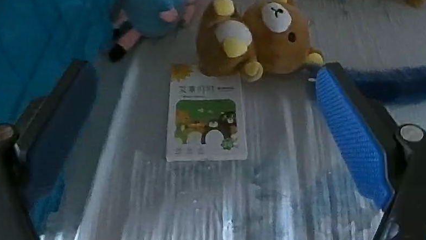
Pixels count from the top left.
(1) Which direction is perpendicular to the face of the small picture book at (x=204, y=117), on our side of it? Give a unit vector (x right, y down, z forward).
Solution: (0.01, -0.44, -0.90)
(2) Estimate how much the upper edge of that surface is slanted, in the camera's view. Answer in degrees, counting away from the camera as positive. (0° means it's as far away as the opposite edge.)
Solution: 27
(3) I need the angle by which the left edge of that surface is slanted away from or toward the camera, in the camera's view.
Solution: away from the camera by 1 degree
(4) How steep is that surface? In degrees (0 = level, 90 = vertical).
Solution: 2 degrees
